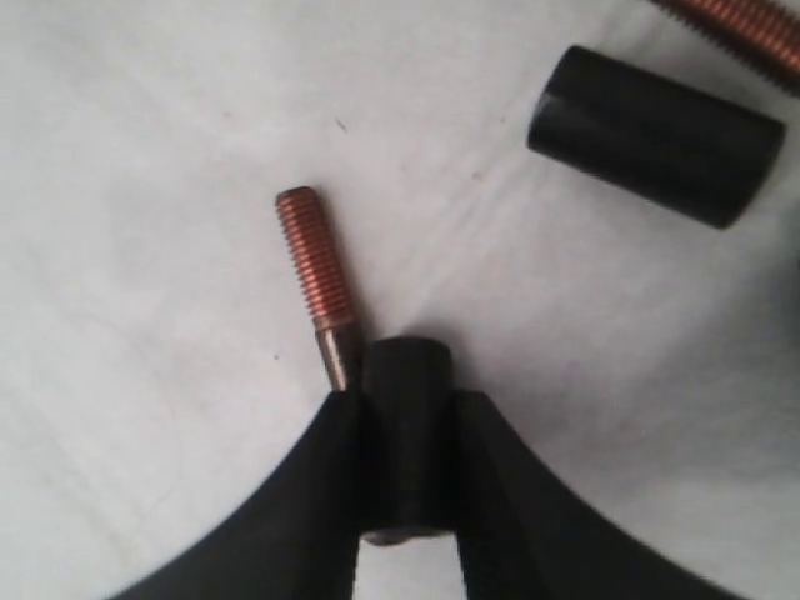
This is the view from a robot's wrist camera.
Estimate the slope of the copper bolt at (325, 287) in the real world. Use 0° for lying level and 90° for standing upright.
0°

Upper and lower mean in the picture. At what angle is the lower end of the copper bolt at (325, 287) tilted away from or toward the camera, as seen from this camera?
6° away from the camera

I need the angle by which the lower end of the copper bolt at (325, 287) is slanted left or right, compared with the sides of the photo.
17° right

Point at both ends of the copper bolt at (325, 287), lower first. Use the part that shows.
(354, 386) and (296, 188)

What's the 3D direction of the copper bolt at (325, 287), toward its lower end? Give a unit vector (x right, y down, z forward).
[0.27, 0.95, 0.15]

